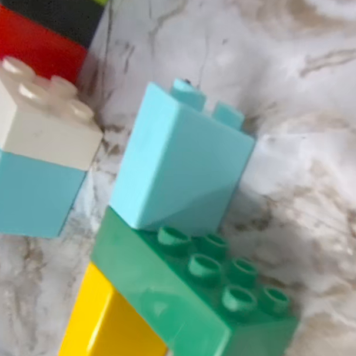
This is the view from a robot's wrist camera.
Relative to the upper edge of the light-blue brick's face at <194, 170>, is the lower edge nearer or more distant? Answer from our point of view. more distant
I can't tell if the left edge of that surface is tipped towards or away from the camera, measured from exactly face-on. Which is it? towards
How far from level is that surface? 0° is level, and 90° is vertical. 86 deg
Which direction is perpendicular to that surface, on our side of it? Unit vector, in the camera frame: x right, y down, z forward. (0.45, 0.39, -0.80)
